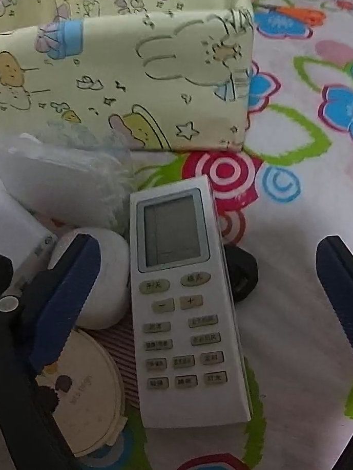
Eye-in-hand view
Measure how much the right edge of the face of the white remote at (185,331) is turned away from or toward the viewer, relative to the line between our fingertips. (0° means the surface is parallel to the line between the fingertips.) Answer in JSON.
{"direction": "toward", "degrees": 13}

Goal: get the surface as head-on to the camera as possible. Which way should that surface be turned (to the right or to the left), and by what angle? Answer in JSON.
{"turn": "right", "degrees": 17}

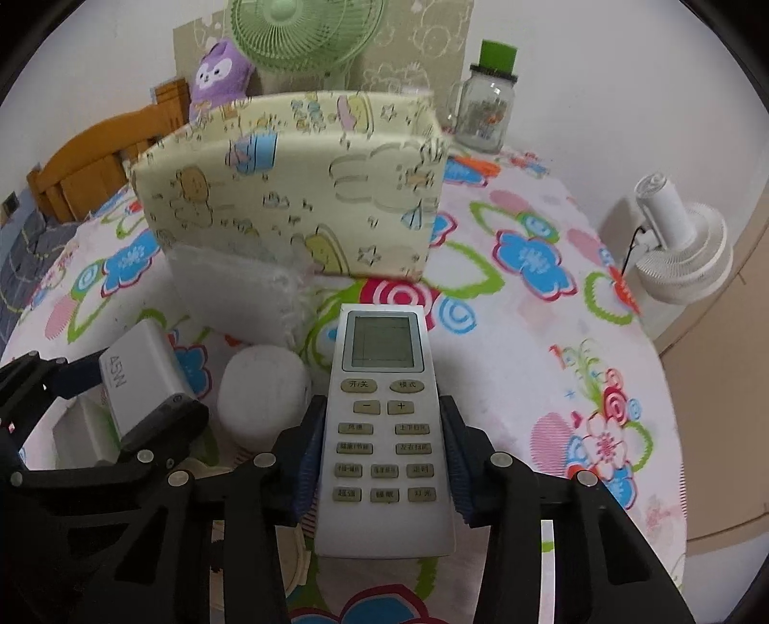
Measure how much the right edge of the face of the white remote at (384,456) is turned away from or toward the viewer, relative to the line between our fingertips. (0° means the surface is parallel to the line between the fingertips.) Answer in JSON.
{"direction": "toward", "degrees": 1}

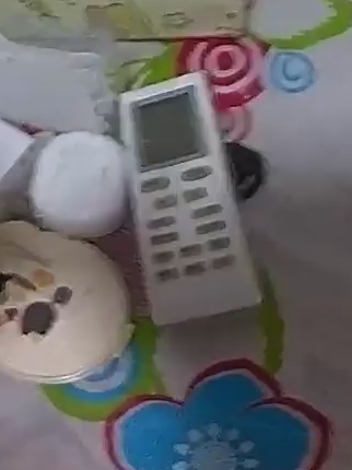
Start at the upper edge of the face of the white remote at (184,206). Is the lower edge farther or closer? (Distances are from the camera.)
Closer.

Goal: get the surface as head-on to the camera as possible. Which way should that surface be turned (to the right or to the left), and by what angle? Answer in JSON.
{"turn": "right", "degrees": 19}

